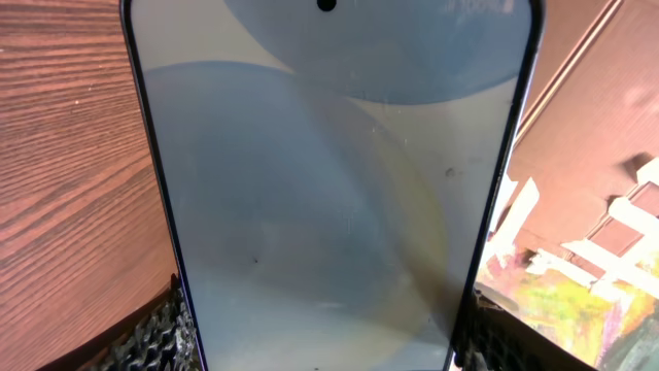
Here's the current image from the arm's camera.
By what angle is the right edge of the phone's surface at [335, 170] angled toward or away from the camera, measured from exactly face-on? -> Toward the camera by 1°.
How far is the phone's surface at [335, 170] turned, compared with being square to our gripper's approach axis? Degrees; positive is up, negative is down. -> 2
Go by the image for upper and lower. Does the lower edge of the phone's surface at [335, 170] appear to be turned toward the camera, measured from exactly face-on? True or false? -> False.
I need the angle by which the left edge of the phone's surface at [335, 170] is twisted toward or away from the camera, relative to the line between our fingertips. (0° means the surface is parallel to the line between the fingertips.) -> Away from the camera by 1°.
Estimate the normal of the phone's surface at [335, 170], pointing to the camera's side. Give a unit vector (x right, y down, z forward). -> [-0.03, 0.41, -0.91]
